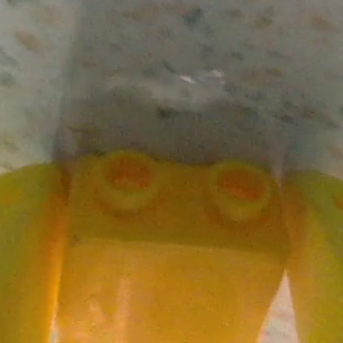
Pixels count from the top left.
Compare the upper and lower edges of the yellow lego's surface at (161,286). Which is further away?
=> the lower edge
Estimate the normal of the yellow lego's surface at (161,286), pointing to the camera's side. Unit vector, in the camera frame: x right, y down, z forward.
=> [0.02, 0.70, -0.72]
